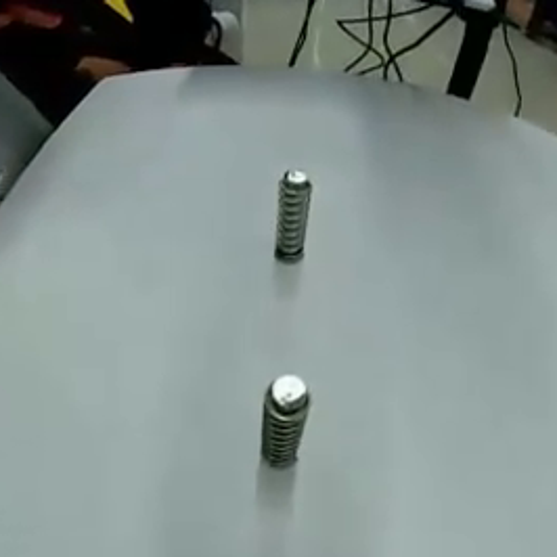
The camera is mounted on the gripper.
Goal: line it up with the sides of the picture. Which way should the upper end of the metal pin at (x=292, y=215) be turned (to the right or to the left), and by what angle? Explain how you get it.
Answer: Ends: upper (x=296, y=170); lower (x=288, y=261)
Result: Turn it to the left by 5°
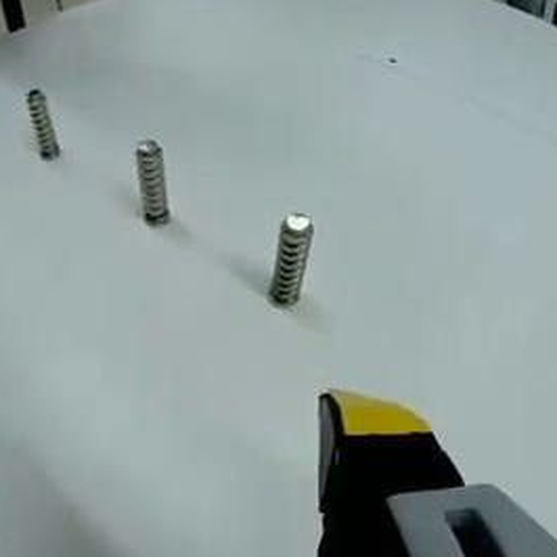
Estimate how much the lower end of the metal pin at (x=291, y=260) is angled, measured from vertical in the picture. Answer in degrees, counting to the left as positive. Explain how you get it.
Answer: Ends: lower (x=281, y=305); upper (x=300, y=214)
Result: 12
